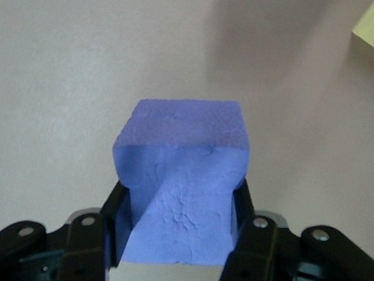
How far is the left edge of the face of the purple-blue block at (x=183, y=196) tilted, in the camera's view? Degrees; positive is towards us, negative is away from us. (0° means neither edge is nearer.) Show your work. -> Normal (right, down, forward): [-0.07, 0.38, -0.92]
Result: -5
